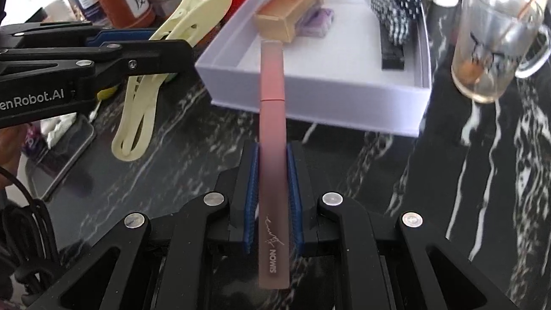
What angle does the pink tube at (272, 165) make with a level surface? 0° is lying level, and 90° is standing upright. 11°
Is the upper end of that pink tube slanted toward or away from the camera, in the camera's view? Away
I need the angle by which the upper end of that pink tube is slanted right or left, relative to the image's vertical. 1° left
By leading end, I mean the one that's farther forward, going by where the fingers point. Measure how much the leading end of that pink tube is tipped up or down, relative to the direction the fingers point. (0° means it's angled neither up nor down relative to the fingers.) 41° up
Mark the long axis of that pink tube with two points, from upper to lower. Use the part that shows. (271, 40) and (274, 288)
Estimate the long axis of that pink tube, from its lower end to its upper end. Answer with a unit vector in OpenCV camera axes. (-0.01, -0.95, 0.30)
